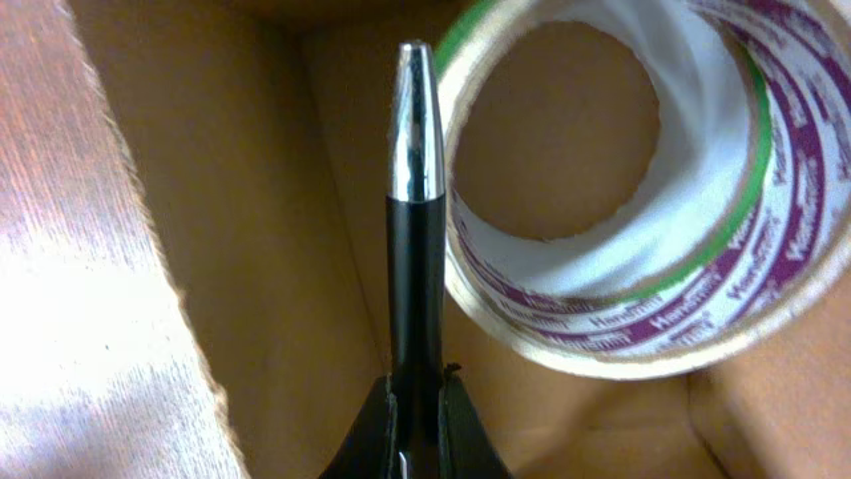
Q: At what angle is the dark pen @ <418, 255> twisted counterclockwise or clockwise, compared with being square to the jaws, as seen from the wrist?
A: 0°
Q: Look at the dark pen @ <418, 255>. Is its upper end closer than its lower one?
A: yes
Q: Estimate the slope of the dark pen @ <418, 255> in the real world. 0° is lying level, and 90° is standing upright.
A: 1°
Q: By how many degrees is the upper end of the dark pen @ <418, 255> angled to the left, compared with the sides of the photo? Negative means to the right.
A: 0
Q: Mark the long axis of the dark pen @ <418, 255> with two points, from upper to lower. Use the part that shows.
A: <419, 41> and <417, 477>
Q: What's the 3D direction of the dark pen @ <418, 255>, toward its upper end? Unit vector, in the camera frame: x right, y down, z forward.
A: (0.01, -0.95, -0.30)
